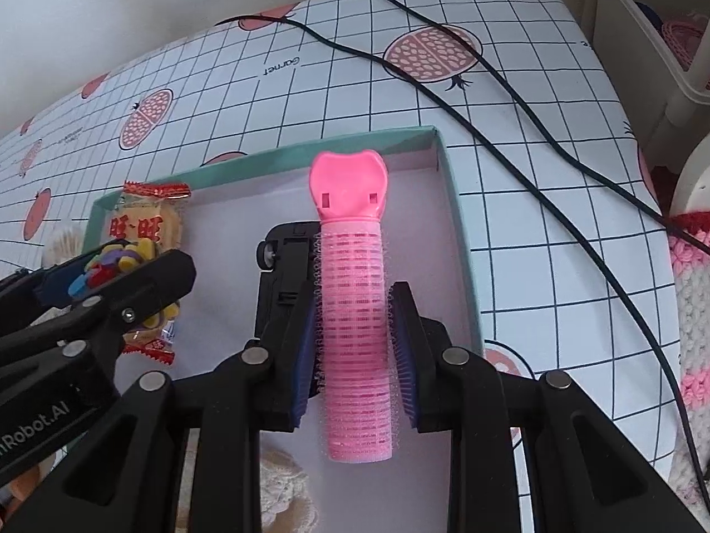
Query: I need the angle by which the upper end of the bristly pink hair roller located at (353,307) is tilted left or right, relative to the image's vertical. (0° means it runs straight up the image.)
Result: 2 degrees left
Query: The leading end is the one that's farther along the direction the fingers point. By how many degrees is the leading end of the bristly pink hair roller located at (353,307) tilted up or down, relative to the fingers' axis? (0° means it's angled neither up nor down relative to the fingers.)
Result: 63 degrees up
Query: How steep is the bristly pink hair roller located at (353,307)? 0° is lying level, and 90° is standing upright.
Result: 15 degrees
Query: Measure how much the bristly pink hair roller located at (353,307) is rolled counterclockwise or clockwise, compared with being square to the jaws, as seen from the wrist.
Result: 2 degrees counterclockwise
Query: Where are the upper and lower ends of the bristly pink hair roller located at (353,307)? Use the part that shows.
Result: (348,151) and (359,462)
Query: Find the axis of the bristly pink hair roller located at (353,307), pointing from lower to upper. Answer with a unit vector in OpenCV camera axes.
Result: x=-0.04, y=-1.00, z=0.03
